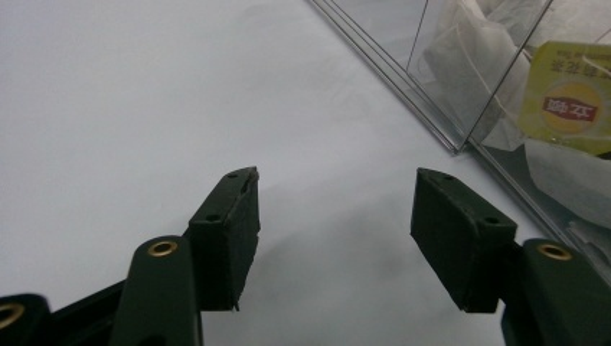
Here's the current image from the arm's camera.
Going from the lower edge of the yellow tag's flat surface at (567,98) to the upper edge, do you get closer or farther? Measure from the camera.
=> Closer.
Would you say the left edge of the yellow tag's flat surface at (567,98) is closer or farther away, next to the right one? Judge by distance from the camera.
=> Farther away.
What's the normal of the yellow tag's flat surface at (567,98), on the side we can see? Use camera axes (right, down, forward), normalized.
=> (-0.89, 0.32, -0.32)
